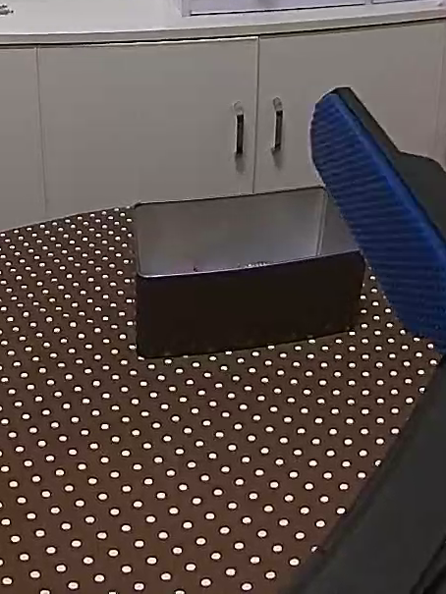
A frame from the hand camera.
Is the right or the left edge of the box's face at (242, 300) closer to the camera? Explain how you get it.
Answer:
Normal (right, down, forward): [0.18, 0.61, -0.77]
Result: The left edge
